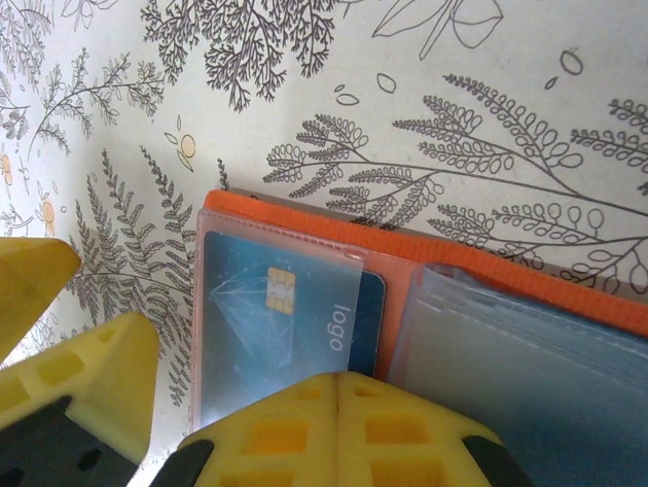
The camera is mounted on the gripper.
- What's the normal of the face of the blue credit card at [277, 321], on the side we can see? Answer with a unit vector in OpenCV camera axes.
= x=-0.52, y=0.16, z=-0.84
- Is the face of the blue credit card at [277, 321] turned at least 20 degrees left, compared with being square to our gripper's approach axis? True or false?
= true
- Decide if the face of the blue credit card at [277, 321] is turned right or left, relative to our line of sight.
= left
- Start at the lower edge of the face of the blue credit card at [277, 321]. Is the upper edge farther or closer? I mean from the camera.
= closer
